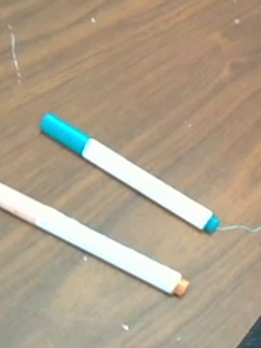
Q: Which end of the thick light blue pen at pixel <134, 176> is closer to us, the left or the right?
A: The right end.
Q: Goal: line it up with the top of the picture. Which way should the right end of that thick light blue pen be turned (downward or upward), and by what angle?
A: Turn it 32° upward.
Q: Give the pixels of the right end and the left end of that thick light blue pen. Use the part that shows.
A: <217, 227> and <41, 119>
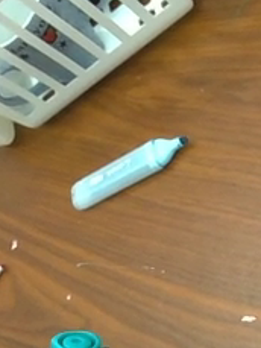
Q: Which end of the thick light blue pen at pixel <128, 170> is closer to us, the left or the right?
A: The right end.
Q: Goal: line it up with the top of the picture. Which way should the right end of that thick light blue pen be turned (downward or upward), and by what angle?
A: Turn it 28° downward.
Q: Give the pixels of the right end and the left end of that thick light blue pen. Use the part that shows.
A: <187, 138> and <71, 200>
